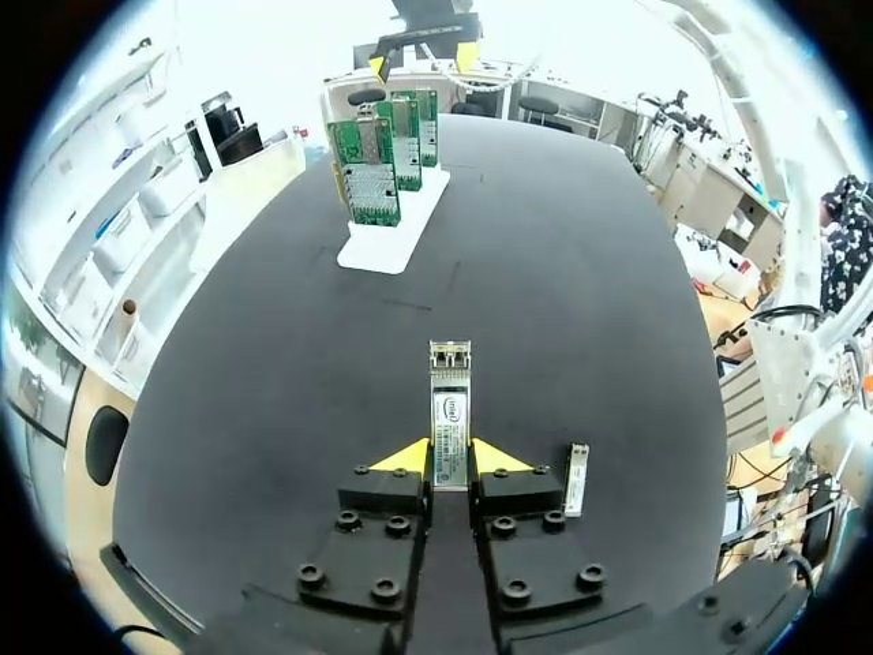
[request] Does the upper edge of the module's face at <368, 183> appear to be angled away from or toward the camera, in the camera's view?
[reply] Toward.
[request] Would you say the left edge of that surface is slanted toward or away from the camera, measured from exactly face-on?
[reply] Away.
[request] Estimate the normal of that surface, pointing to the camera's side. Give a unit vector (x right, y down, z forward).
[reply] x=-0.18, y=0.81, z=-0.56
